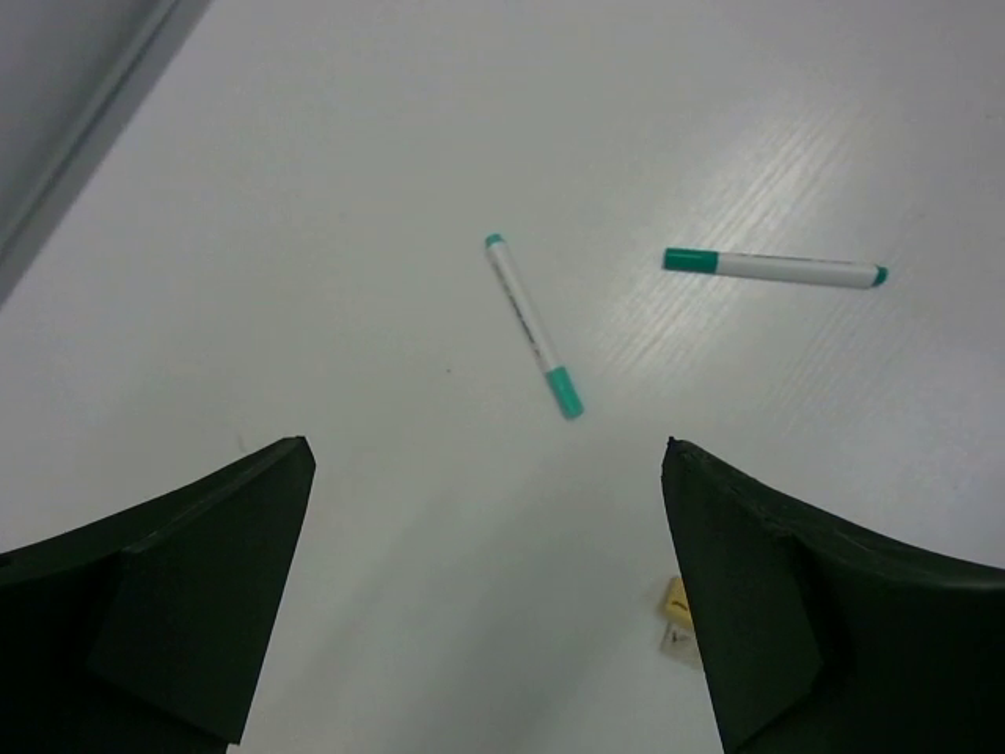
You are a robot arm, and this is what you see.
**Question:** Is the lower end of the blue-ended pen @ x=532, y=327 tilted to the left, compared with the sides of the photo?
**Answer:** No

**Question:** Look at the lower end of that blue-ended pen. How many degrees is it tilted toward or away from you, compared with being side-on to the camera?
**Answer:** 11 degrees toward me

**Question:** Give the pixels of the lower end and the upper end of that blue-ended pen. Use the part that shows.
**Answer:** x=576, y=417 and x=488, y=235

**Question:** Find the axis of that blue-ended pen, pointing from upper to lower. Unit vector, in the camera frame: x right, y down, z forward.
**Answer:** [0.42, 0.90, -0.13]

